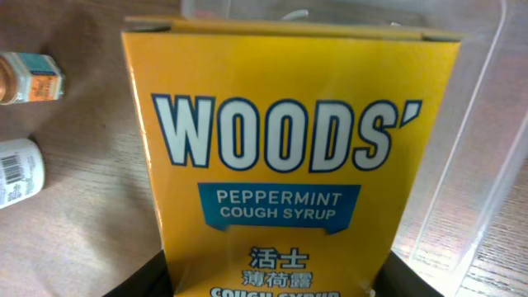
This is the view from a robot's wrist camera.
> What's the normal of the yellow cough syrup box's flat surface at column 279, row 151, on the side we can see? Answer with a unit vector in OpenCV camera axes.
[0.00, 0.42, -0.91]
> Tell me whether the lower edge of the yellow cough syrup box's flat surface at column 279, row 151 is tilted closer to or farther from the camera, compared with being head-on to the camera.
farther
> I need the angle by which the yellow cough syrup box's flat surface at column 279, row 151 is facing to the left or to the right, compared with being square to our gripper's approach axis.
0 degrees
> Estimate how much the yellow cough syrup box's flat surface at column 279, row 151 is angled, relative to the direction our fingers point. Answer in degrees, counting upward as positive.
0
